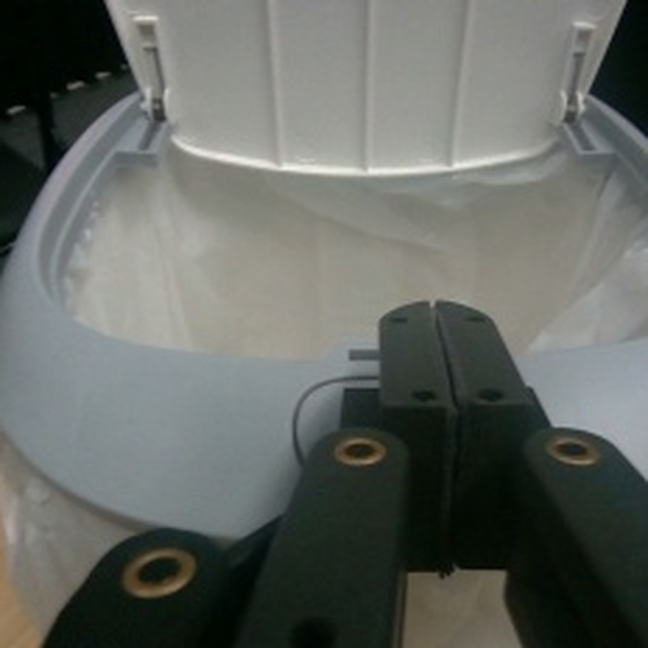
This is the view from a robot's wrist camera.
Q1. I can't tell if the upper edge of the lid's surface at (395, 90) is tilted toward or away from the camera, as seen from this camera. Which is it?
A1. toward the camera

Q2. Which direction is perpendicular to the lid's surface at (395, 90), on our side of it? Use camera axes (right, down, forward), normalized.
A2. x=-0.01, y=0.65, z=-0.76

